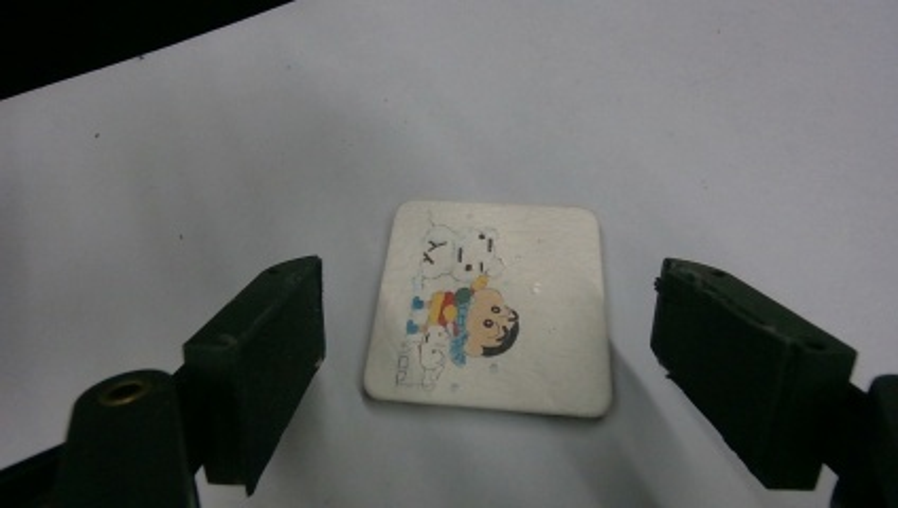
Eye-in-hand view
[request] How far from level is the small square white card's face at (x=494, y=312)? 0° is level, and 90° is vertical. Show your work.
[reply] Normal (right, down, forward): [-0.08, -0.49, -0.87]
Up: [-0.07, -0.50, -0.86]
Result: 1 degree
